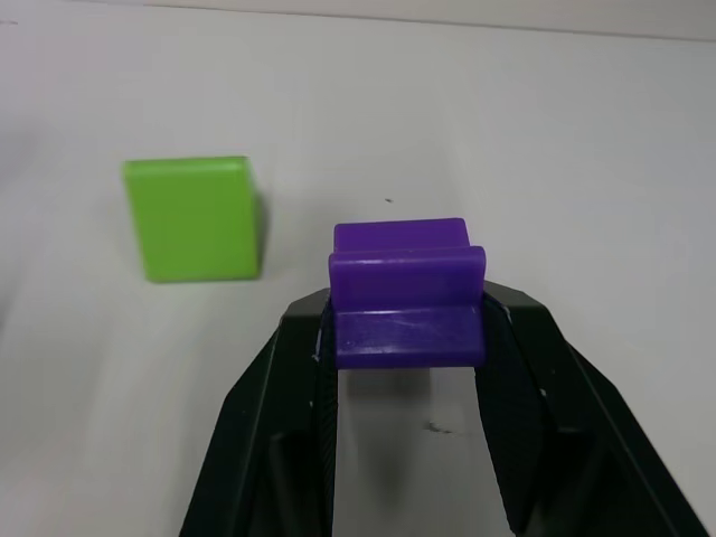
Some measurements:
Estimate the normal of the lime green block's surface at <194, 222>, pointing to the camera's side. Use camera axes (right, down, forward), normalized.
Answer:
x=0.15, y=0.54, z=-0.83
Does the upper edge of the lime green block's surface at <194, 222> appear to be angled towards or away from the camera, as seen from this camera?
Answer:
towards
